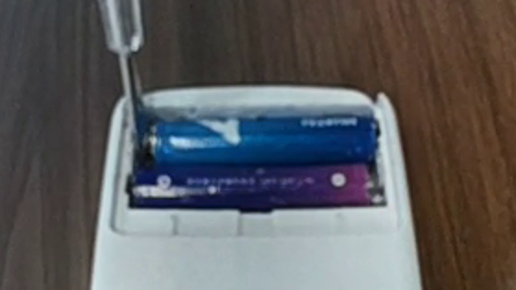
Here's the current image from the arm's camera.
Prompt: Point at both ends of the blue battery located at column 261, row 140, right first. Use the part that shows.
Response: column 376, row 136 and column 147, row 143

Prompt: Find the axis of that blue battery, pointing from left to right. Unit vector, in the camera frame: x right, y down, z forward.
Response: [1.00, -0.03, -0.01]

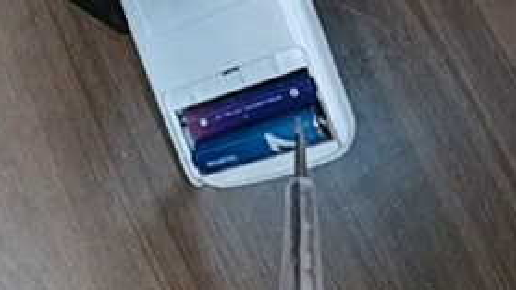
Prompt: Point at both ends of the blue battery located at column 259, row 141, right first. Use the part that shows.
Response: column 324, row 120 and column 194, row 162

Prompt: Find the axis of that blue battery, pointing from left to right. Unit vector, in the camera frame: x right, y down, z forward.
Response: [0.85, -0.28, -0.44]

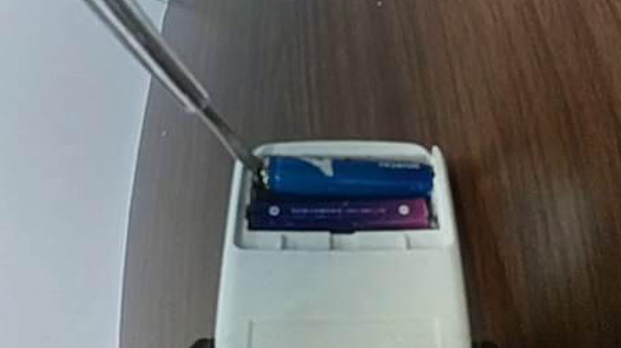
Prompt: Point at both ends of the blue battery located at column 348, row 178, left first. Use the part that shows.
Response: column 264, row 173 and column 433, row 182

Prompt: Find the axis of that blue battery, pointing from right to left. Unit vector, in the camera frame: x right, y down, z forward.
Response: [-1.00, -0.06, -0.01]

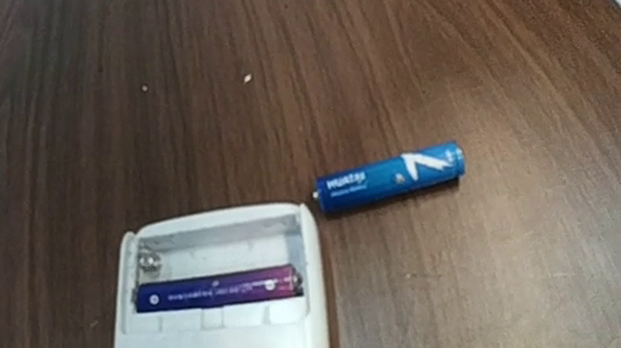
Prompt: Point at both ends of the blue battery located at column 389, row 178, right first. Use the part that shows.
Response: column 463, row 155 and column 315, row 200

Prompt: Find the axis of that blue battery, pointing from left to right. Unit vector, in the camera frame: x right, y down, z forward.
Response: [0.96, -0.28, -0.02]

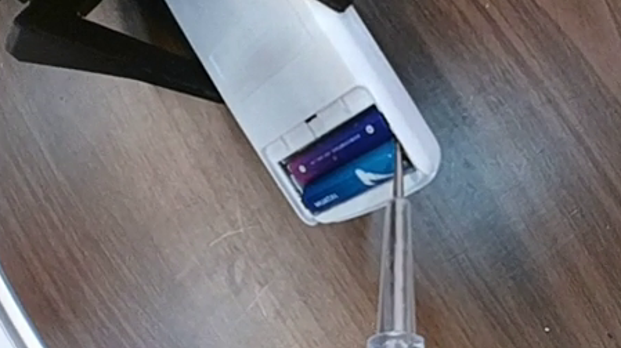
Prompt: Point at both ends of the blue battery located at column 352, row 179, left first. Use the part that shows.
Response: column 305, row 205 and column 399, row 152

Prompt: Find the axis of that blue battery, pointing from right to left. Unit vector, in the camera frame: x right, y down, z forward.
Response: [-0.62, 0.39, 0.68]

